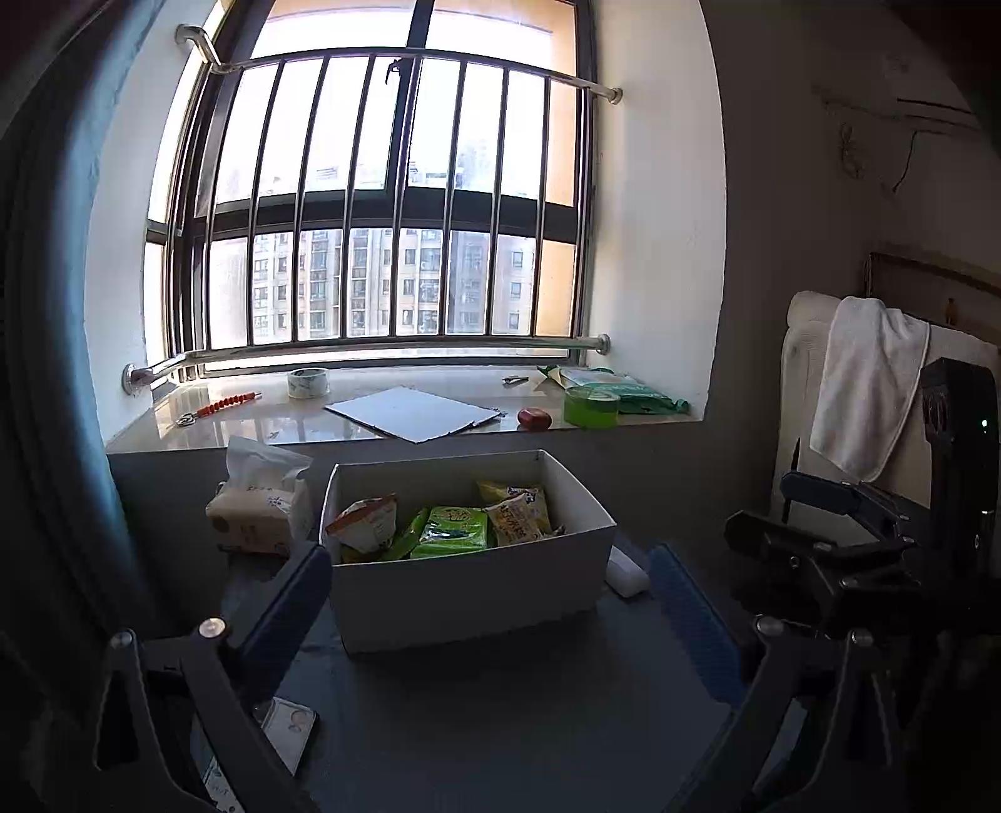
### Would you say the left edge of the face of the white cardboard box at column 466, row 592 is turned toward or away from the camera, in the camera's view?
Toward the camera

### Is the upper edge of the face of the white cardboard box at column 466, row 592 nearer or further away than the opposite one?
Nearer

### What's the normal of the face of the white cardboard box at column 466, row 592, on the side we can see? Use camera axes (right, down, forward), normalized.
[0.34, 0.29, -0.90]

